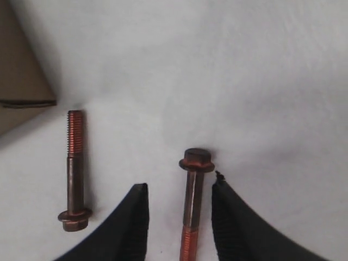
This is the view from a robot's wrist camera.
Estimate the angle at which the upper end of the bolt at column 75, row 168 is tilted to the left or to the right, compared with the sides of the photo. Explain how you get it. Ends: upper column 75, row 110; lower column 74, row 231
Result: To the right by 1°
